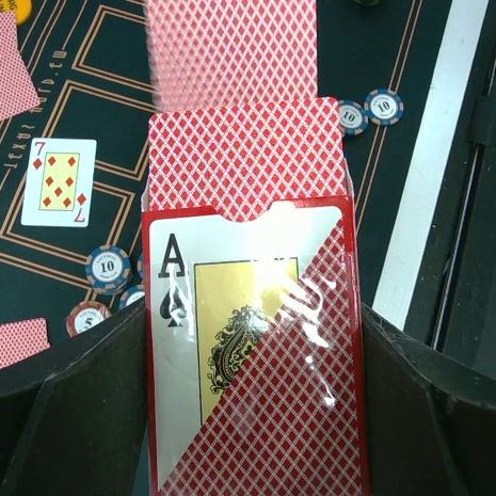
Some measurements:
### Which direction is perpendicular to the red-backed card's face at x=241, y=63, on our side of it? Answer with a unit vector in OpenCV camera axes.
(-0.11, 0.10, -0.99)

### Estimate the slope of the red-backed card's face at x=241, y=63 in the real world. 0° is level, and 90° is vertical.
18 degrees

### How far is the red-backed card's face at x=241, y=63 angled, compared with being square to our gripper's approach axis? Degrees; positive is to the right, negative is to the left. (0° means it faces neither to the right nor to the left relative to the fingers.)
-3

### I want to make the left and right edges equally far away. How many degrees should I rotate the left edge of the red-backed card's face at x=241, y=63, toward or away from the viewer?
turn it 7 degrees toward the viewer

